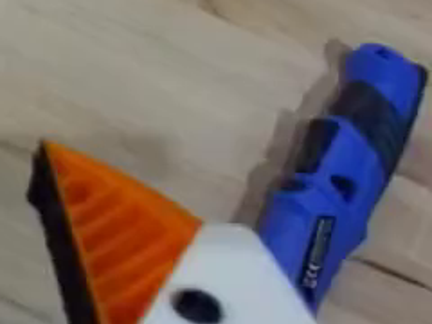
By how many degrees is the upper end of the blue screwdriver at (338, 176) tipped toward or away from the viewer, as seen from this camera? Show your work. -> Ends: upper (402, 50); lower (278, 294)
Axis, lower to upper (right, down, forward): x=0.41, y=-0.87, z=0.26
Result: away from the viewer by 18°
